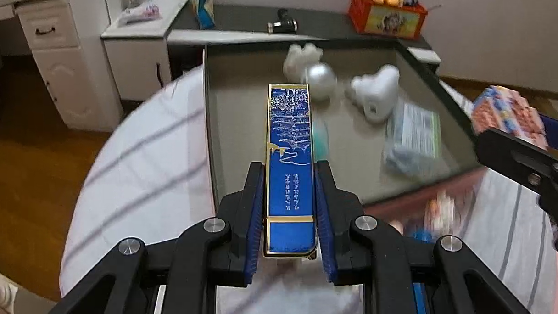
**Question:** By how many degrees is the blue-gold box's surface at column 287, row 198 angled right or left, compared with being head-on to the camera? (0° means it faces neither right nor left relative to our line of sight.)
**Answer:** left by 3 degrees

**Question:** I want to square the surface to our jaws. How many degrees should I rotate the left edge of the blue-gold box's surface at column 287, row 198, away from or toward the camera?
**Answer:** turn it toward the camera by 5 degrees

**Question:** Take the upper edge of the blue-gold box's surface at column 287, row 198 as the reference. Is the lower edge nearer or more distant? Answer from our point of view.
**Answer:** nearer

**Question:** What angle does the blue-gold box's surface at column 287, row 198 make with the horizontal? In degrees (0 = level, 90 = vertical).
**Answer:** 20 degrees

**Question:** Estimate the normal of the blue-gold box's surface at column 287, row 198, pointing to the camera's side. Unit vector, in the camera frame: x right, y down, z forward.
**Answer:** x=-0.09, y=-0.33, z=-0.94

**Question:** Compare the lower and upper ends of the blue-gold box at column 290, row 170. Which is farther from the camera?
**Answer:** the upper end

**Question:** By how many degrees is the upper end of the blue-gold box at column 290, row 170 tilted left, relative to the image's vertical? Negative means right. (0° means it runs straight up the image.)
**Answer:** 1

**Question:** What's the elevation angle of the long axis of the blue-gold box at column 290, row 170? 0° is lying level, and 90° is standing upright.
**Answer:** 15 degrees

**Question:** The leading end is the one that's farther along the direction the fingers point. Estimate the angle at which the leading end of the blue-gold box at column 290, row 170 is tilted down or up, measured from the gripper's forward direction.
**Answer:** up by 41 degrees

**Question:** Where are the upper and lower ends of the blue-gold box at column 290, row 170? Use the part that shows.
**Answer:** column 288, row 84 and column 291, row 256

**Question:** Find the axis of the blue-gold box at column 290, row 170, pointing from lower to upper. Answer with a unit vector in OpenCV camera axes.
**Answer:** x=0.00, y=-0.93, z=0.37

